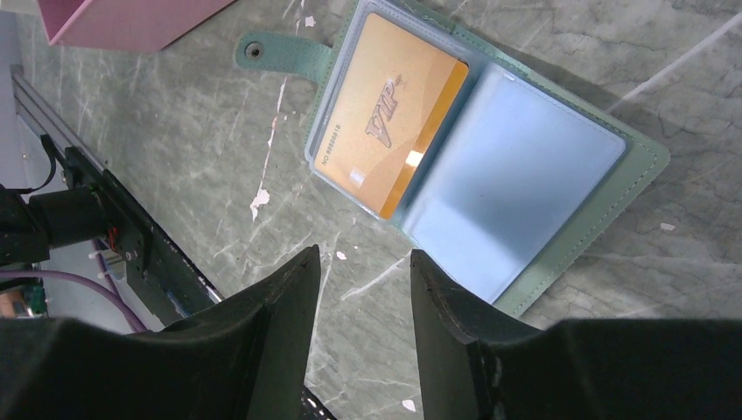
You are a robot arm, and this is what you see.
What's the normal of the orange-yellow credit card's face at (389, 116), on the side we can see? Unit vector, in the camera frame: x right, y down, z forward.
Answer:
x=-0.51, y=0.31, z=-0.80
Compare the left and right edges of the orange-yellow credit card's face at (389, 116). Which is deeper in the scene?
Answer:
Left
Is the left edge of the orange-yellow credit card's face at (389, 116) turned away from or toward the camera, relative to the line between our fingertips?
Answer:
Away
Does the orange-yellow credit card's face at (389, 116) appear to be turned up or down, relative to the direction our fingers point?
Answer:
Up
